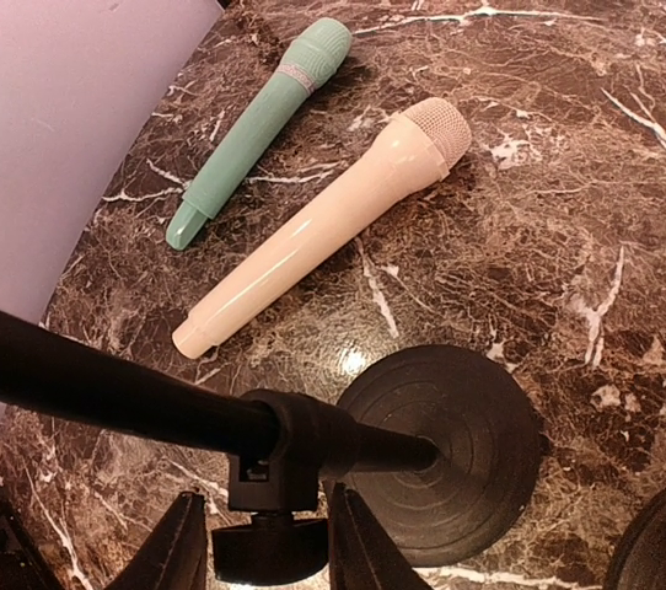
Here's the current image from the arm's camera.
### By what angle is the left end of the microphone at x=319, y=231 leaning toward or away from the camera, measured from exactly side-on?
8 degrees away from the camera

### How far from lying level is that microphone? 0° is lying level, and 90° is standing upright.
5 degrees

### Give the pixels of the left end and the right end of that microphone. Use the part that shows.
x=181, y=351 and x=459, y=112

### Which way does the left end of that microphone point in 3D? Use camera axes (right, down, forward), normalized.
x=-0.76, y=0.62, z=0.19

